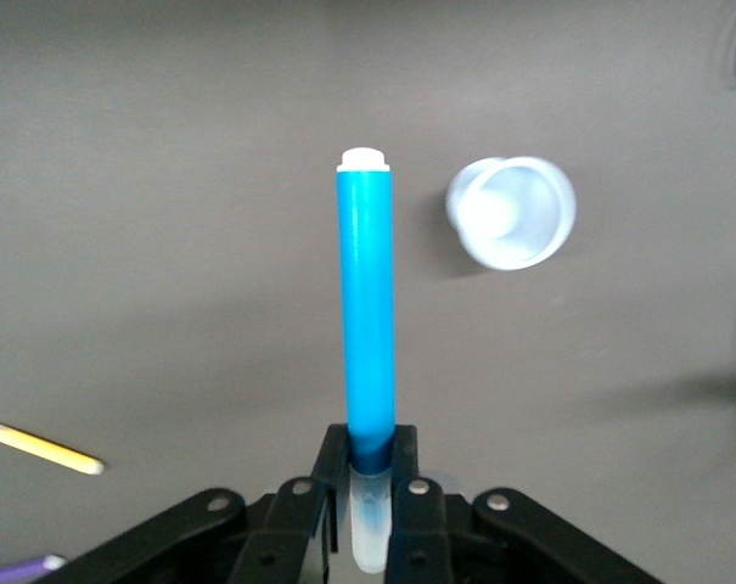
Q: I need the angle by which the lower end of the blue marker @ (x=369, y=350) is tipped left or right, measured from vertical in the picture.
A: 2 degrees right
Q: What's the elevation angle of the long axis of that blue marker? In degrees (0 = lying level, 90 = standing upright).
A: 3 degrees
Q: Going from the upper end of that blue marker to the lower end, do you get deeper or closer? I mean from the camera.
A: Deeper
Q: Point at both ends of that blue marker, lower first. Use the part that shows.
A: (x=375, y=572) and (x=364, y=148)
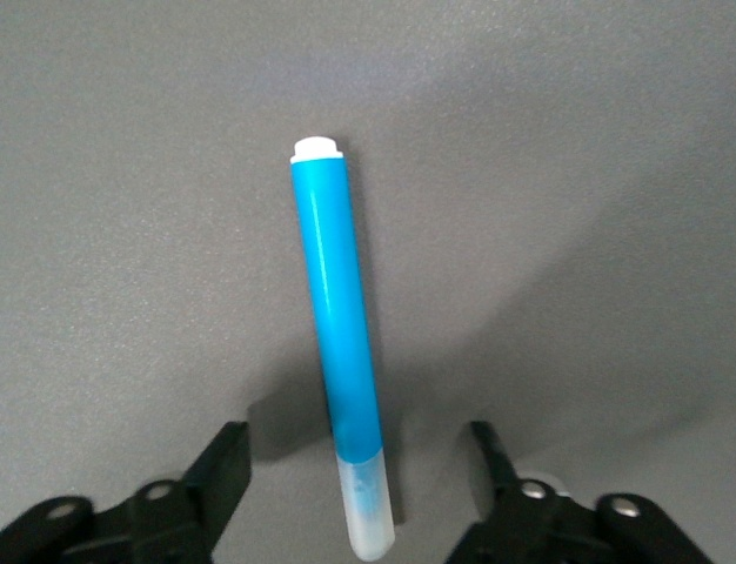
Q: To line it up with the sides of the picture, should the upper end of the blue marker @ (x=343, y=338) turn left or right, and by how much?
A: Turn it 8 degrees right
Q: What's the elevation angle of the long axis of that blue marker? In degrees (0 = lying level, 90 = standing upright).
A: 2 degrees
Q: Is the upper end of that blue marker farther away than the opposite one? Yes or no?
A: No
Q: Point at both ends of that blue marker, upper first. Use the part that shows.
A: (x=315, y=137) and (x=374, y=559)
